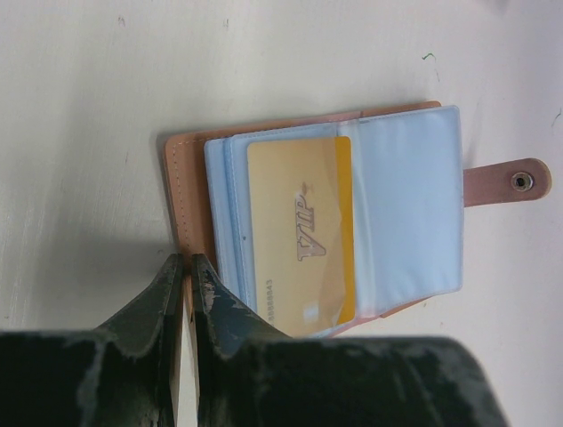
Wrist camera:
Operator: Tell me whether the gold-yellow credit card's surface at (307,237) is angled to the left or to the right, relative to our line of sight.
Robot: right
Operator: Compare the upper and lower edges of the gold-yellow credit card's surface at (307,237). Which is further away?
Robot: lower
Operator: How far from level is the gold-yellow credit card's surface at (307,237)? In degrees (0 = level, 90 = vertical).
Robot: 2 degrees
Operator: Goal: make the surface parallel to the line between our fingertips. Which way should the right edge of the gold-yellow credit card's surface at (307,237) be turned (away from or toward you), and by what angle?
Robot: turn it toward me by 25 degrees
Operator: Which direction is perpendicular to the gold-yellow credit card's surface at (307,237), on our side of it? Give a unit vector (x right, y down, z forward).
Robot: [0.62, 0.08, -0.78]
